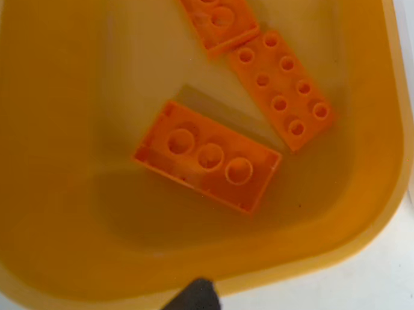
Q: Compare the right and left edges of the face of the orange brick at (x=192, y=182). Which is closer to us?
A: the right edge
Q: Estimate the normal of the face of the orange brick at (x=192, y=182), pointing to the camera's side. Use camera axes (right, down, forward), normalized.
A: x=-0.18, y=-0.11, z=-0.98
